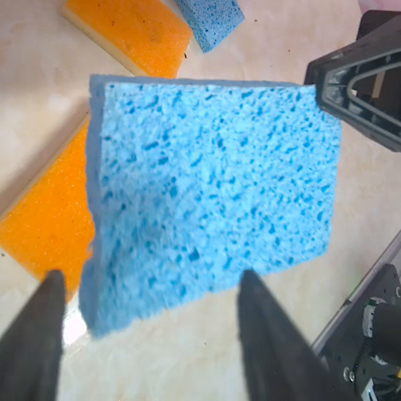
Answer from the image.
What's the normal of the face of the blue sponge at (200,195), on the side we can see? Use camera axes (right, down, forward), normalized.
(0.58, 0.28, -0.76)
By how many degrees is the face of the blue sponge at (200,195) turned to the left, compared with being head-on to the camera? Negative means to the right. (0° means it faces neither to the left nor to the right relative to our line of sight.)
-37
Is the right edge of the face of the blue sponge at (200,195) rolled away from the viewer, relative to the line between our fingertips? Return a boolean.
true
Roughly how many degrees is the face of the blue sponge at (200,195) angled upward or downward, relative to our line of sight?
19 degrees downward
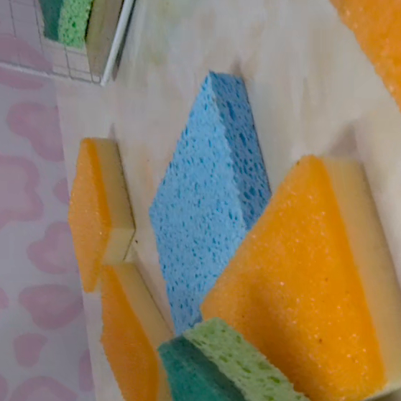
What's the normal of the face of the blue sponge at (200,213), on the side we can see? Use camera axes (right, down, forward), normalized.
(-0.95, 0.01, -0.32)
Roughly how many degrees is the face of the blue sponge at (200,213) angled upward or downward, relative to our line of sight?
3 degrees downward
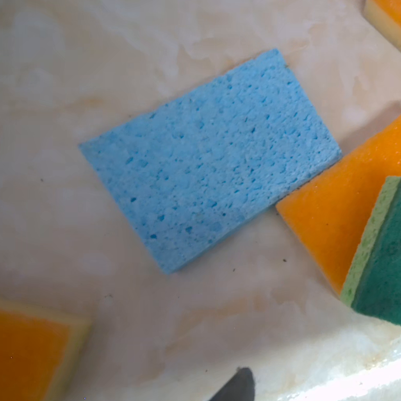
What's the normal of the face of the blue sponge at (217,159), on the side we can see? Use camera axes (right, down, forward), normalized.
(-0.29, -0.19, -0.94)
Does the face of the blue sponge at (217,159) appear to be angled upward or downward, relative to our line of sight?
upward
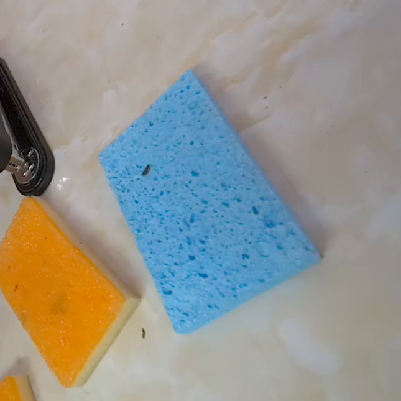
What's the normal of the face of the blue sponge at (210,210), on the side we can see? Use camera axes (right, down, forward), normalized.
(-0.43, -0.22, -0.88)
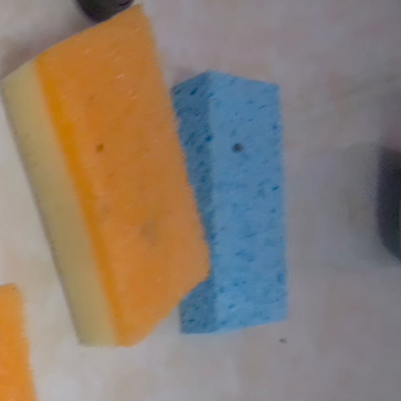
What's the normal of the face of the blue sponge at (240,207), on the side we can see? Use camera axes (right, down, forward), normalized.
(0.91, -0.17, -0.38)
